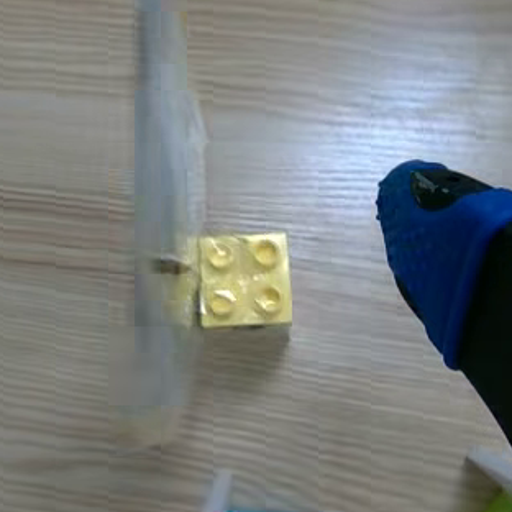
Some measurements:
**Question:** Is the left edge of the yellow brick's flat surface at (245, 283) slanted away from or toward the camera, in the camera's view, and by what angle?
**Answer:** 1 degree toward the camera.

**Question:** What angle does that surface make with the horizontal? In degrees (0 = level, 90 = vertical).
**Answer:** 6 degrees.

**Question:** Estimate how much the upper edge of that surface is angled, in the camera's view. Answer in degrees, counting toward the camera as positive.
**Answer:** -5

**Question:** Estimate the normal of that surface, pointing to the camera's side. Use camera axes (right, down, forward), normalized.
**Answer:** (0.04, -0.13, -0.99)

